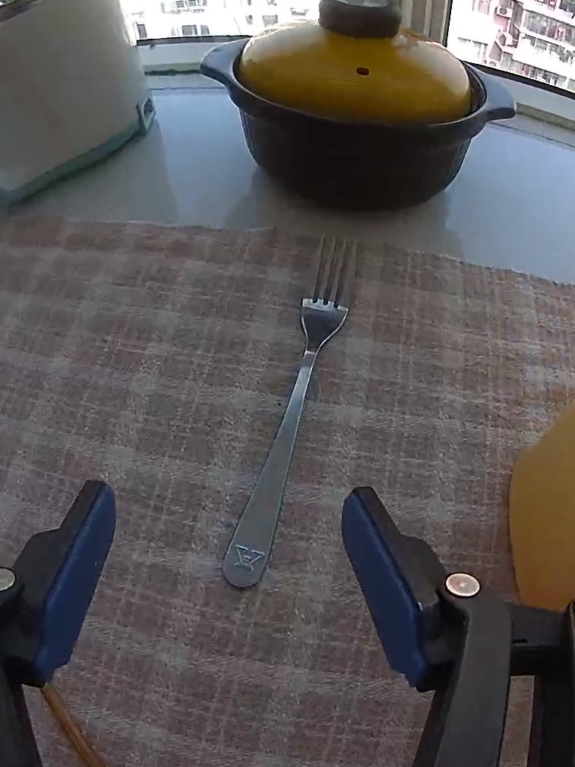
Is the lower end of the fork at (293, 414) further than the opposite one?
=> nope
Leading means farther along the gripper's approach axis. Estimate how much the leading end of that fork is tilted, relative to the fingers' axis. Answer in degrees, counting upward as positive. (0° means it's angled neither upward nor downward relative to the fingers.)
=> 48
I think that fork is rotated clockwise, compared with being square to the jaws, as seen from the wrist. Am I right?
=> yep
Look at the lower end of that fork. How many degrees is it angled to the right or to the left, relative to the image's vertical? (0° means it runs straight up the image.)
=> to the left by 17 degrees
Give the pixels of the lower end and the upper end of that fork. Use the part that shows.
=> (234, 586) and (344, 239)
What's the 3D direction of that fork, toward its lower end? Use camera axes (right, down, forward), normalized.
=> (-0.28, 0.85, -0.45)
